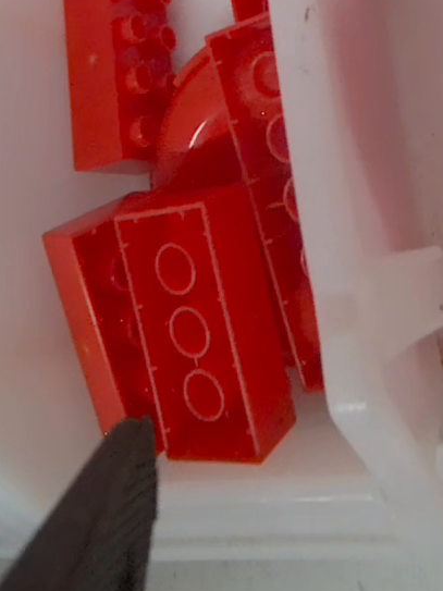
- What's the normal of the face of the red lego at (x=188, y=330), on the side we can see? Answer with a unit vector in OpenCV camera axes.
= (-0.49, 0.36, -0.79)
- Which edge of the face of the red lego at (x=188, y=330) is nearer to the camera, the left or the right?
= right
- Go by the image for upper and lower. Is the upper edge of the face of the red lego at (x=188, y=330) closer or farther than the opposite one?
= closer
